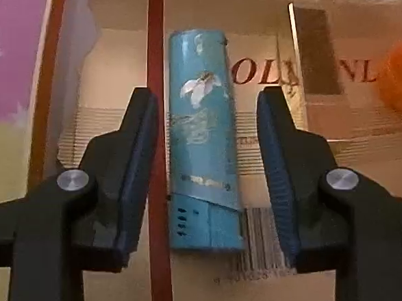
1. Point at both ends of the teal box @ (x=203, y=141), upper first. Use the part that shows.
(x=200, y=29) and (x=207, y=251)
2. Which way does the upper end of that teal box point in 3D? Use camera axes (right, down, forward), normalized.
x=-0.02, y=-0.94, z=0.33
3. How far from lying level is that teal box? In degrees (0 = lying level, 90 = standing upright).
3 degrees.
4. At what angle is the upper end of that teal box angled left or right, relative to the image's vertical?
2 degrees left.
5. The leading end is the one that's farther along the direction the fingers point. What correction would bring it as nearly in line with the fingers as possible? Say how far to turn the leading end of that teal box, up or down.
Turn it 34 degrees down.
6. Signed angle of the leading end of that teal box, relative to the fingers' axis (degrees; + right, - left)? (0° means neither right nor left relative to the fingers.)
-2
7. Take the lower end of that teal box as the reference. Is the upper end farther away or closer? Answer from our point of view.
Farther away.
